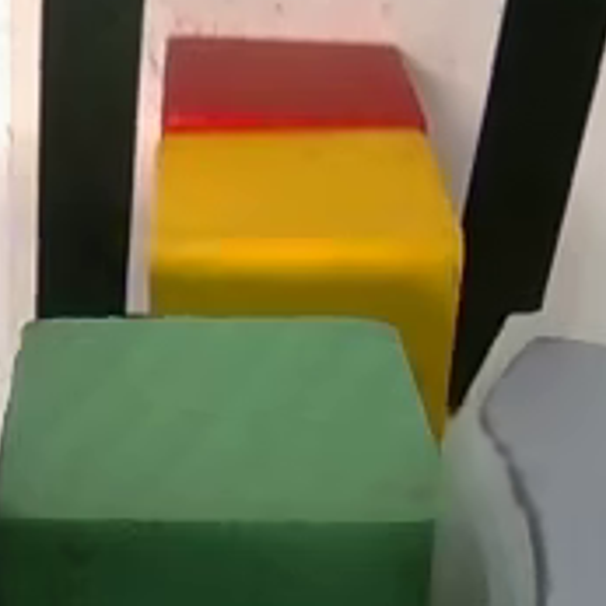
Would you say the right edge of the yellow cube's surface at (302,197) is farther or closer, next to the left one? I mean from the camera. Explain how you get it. Normal (right, down, forward): x=0.09, y=-0.88, z=-0.47
Result: farther
